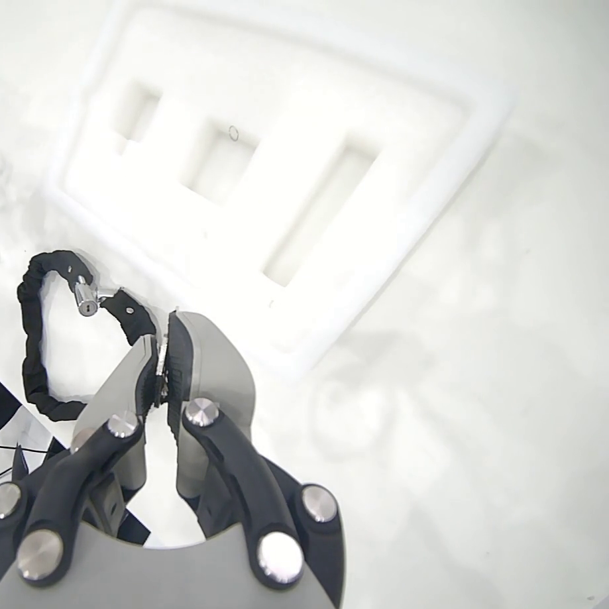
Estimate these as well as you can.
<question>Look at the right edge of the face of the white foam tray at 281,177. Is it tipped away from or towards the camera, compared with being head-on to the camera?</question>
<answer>towards the camera</answer>
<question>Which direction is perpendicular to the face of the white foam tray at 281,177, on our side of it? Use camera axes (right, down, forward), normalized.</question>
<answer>[-0.13, -0.02, -0.99]</answer>
